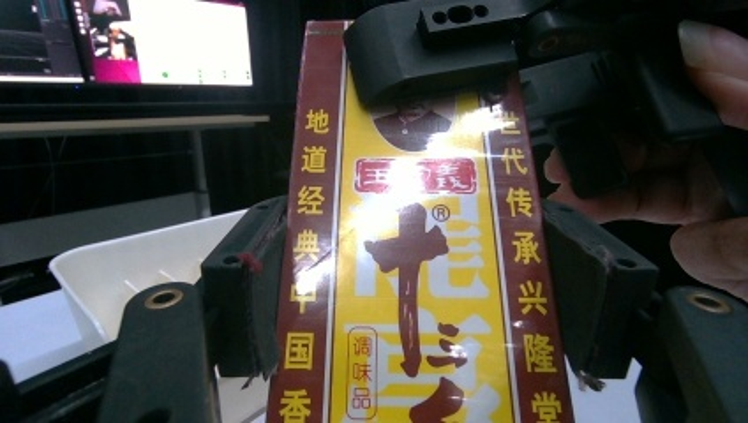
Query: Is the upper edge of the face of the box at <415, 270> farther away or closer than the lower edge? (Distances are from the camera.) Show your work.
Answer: Normal (right, down, forward): x=-0.04, y=-0.38, z=-0.92
Result: farther away
